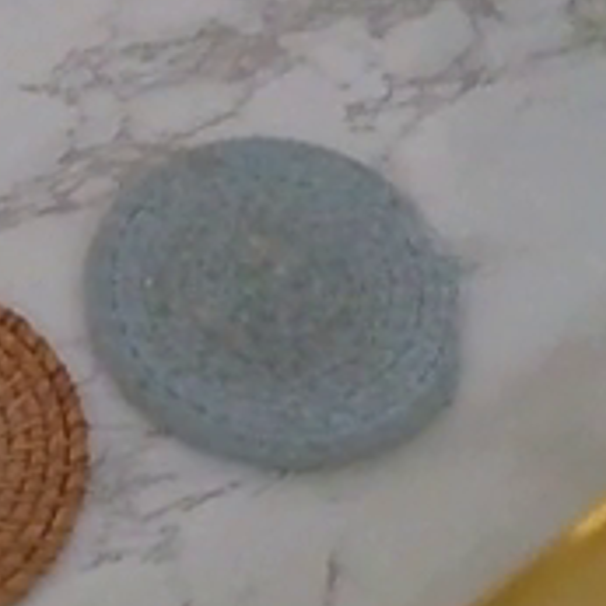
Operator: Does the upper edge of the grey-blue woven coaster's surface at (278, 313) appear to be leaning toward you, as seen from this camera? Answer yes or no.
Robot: no
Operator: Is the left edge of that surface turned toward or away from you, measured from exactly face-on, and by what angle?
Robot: toward by 7 degrees
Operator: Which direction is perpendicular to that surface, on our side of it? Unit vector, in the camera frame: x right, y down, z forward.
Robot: x=0.12, y=-0.55, z=-0.83
